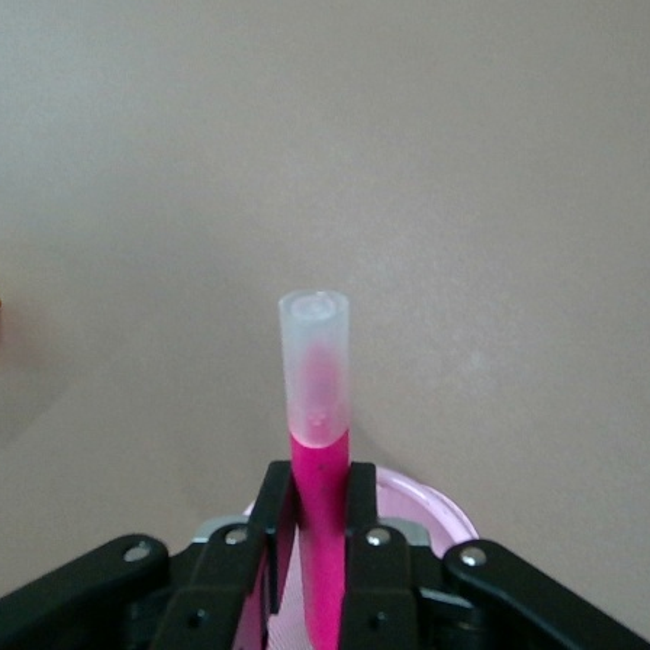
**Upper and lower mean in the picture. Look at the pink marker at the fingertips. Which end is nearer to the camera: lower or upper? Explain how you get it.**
Ends: upper (315, 290); lower (324, 649)
Axis, lower to upper (right, down, forward): [-0.02, -0.93, -0.36]
Result: the upper end

